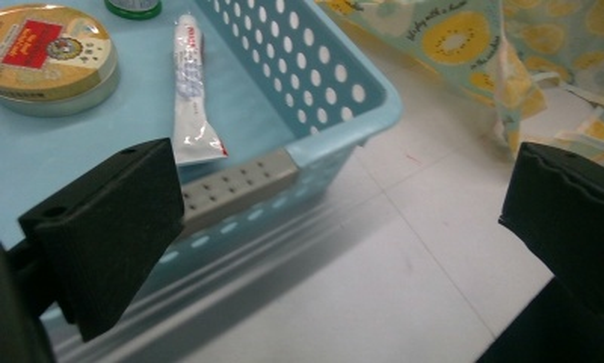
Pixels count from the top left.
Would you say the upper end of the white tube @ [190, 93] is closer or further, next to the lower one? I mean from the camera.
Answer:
further
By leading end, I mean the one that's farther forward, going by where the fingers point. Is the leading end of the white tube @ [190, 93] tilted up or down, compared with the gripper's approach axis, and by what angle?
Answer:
up by 47 deg
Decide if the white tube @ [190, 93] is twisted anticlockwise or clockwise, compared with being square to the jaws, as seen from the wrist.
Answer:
anticlockwise
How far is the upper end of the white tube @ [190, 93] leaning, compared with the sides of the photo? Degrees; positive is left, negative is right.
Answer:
4
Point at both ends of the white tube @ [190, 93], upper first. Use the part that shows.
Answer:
[184, 15] and [195, 163]
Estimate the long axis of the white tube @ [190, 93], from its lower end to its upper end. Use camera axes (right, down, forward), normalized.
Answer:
[-0.21, -0.87, 0.44]
